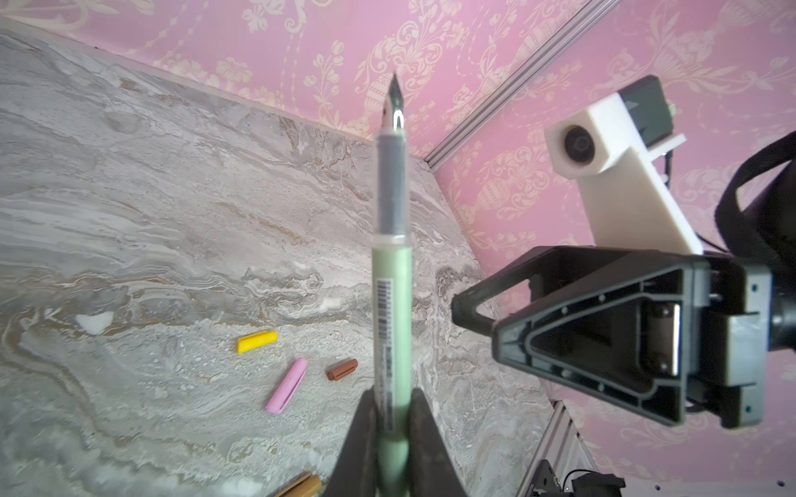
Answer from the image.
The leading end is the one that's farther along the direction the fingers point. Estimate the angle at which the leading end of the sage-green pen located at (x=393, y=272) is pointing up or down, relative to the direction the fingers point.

69° up

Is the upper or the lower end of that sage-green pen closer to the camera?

the upper end

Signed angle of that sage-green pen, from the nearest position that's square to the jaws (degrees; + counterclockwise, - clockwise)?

0

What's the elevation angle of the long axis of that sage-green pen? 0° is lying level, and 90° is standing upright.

33°

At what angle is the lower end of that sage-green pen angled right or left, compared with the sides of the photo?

1° right

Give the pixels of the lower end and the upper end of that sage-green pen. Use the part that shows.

(x=395, y=496) and (x=391, y=75)

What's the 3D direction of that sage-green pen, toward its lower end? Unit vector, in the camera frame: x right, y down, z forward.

[0.01, 0.99, 0.11]

